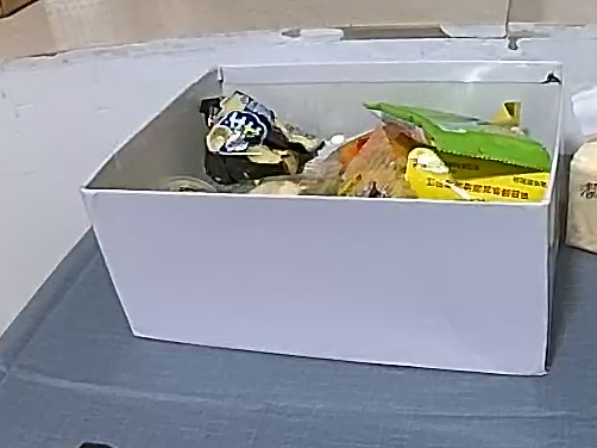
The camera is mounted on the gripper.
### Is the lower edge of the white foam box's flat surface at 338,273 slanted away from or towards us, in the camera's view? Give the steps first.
Normal (right, down, forward): (-0.33, 0.56, -0.76)
Result: away

